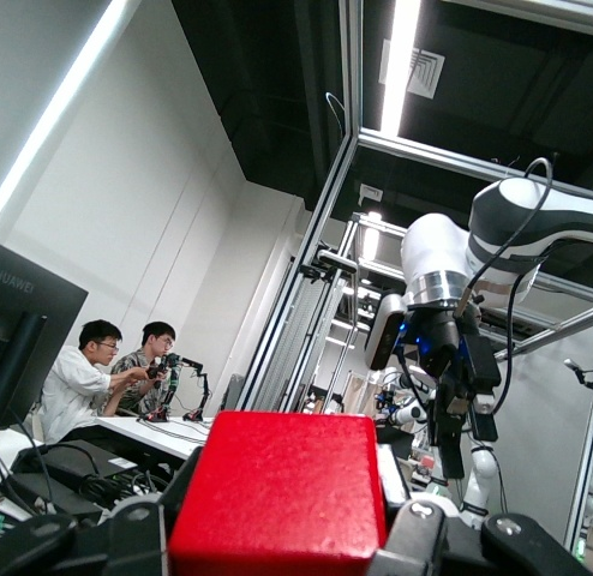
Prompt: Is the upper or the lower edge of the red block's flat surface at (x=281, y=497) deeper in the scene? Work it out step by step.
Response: Normal (right, down, forward): [0.02, -0.92, -0.40]
Result: Upper

